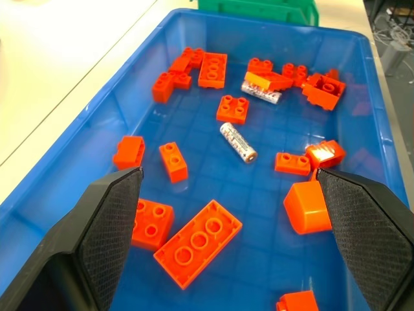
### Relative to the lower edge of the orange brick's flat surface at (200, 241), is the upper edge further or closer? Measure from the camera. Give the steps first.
Normal (right, down, forward): x=0.06, y=-0.60, z=-0.80
Result: further

